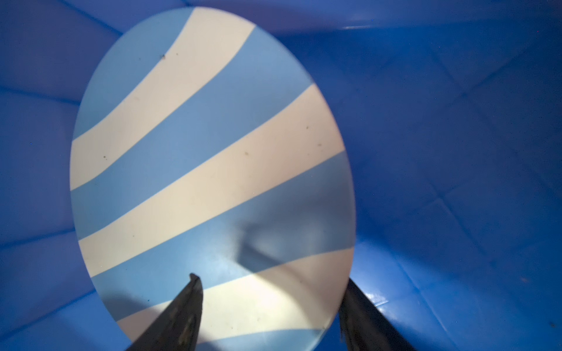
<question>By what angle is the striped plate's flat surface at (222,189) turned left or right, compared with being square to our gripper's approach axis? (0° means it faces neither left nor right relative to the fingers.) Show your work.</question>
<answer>Normal (right, down, forward): x=-0.32, y=0.11, z=-0.94
Fingers: x=-0.06, y=-0.45, z=0.89
Result: Left by 24°.</answer>
